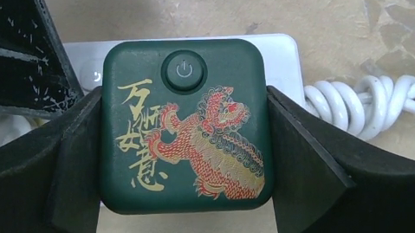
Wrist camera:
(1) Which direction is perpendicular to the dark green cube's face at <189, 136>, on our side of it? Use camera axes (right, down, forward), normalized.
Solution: [0.06, -0.13, -0.99]
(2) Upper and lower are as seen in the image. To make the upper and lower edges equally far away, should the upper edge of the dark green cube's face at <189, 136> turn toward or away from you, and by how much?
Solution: Turn it toward me by 5 deg.
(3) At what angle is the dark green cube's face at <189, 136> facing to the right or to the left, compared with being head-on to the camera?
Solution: Right by 1 deg.
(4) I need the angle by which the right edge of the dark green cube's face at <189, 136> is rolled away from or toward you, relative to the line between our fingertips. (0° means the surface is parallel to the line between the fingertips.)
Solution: Away by 1 deg.
